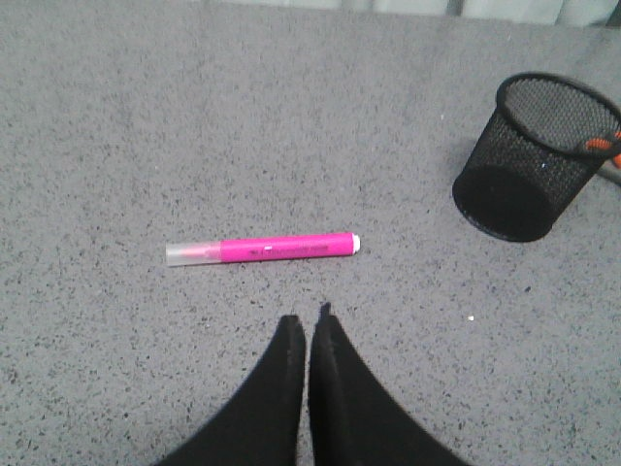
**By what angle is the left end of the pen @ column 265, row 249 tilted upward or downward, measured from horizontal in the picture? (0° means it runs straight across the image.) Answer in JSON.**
{"direction": "down", "degrees": 3}

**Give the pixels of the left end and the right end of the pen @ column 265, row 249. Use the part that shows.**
column 166, row 255 and column 359, row 244

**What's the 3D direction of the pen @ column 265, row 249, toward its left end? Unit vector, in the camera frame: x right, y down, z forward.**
[-0.98, 0.05, -0.19]

